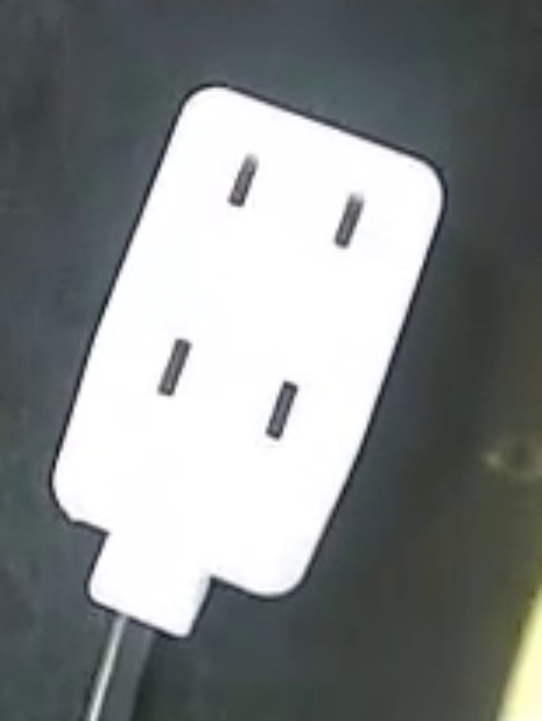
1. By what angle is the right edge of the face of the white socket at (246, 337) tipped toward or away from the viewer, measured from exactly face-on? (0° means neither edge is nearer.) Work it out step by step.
Normal (right, down, forward): (0.10, -0.07, -0.99)
Result: Away by 5°.
